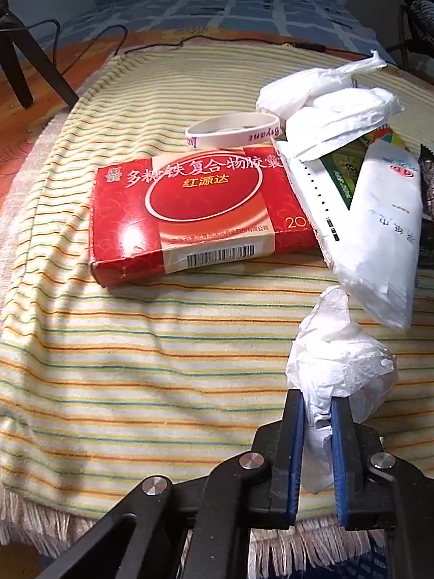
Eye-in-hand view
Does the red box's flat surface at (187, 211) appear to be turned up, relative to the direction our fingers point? yes
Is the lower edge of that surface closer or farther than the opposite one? closer
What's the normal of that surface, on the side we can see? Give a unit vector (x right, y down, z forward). (0.05, -0.45, -0.89)
